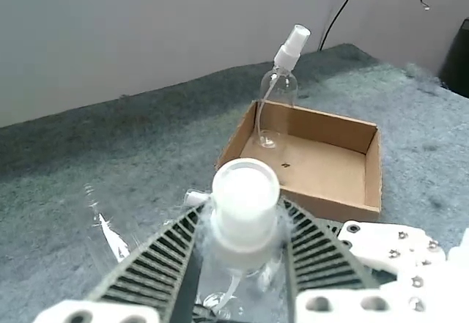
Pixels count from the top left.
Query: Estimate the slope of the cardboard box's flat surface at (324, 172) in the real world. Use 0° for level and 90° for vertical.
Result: 1°
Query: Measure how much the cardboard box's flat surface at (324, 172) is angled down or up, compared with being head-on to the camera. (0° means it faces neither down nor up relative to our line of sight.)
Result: 48° up
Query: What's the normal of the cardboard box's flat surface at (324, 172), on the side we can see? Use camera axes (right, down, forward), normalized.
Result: [0.05, -0.74, -0.67]
